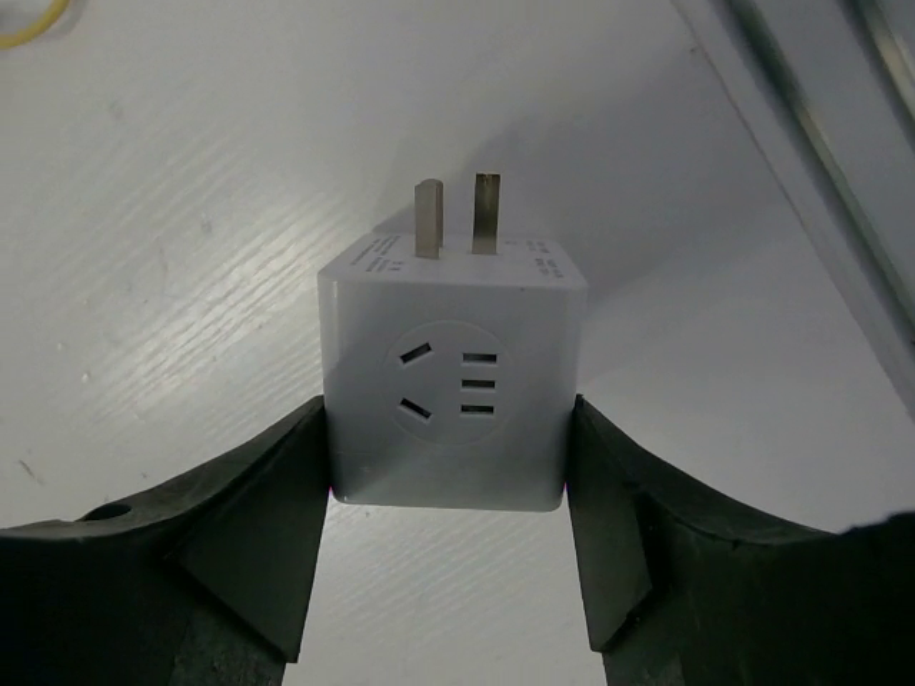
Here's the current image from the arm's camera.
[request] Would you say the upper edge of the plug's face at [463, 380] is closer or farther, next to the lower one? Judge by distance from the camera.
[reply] closer
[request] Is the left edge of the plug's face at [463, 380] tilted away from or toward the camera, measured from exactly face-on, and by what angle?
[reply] 1° away
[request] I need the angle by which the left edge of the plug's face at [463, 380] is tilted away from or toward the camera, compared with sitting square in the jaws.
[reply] 1° toward
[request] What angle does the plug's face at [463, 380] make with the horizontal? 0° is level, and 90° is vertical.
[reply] 2°
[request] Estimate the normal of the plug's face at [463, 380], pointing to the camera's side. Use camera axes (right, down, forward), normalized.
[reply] x=-0.02, y=0.31, z=-0.95
